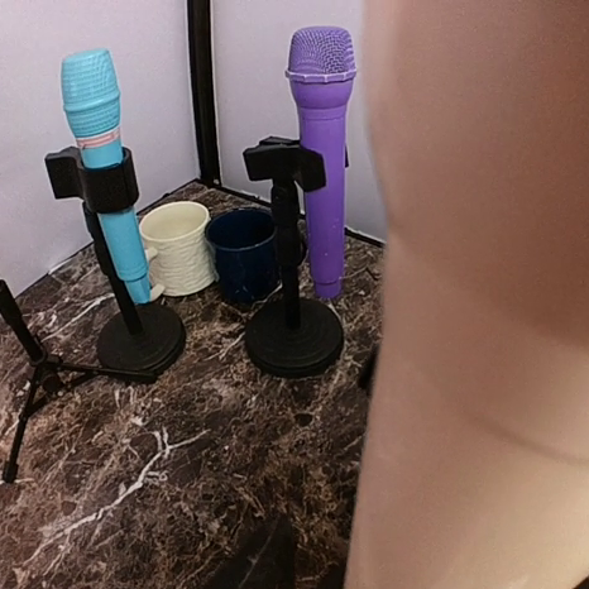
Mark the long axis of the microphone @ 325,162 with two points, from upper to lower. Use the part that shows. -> 325,26 and 330,297
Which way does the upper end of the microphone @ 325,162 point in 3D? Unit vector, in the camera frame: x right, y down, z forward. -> (-0.09, -0.72, -0.69)
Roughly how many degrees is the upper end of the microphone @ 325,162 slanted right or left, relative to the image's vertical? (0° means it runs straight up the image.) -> 1 degree left
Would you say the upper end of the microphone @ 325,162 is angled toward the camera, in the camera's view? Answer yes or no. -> yes
